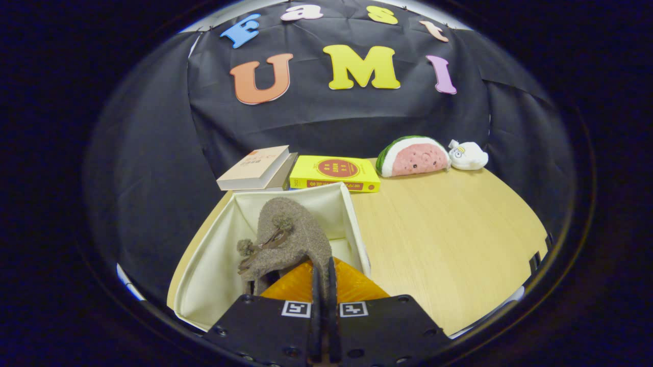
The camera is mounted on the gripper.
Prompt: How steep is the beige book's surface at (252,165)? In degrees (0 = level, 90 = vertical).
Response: 3 deg

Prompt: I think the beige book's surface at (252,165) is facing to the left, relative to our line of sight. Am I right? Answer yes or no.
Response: yes

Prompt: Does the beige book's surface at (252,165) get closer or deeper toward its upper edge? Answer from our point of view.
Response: deeper

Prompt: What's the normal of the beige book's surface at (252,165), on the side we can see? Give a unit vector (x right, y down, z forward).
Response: x=-0.08, y=-0.84, z=-0.54

